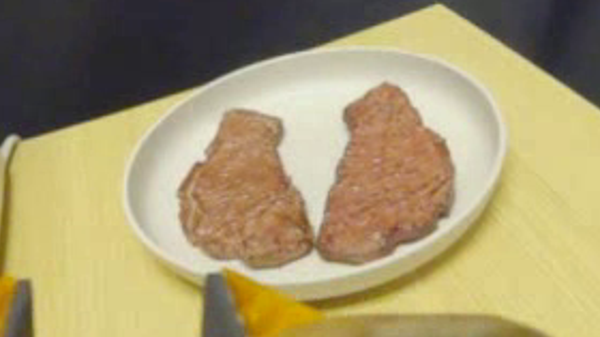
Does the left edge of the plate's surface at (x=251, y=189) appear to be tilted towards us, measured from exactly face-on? no
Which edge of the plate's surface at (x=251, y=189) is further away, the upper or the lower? the upper edge
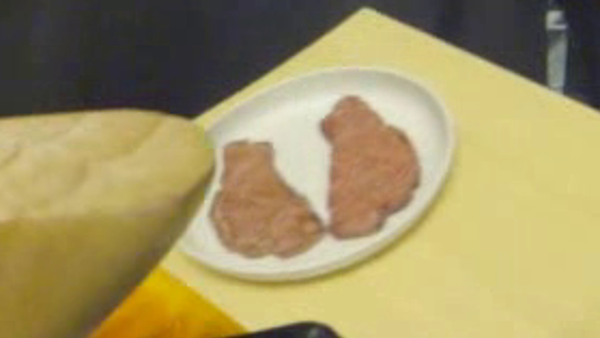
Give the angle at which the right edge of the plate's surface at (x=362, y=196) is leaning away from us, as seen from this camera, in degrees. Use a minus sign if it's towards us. -13
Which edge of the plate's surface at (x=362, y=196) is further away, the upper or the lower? the upper edge
